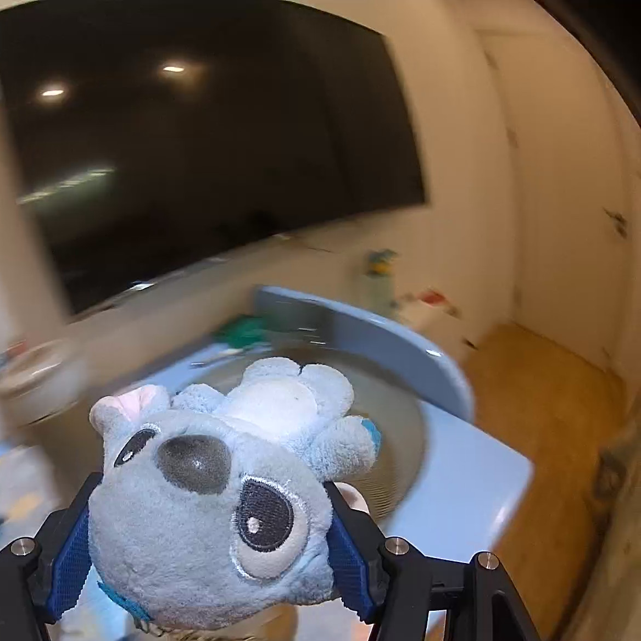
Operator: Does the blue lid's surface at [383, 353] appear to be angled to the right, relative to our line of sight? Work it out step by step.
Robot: Normal (right, down, forward): [-0.67, 0.29, -0.69]
Result: No
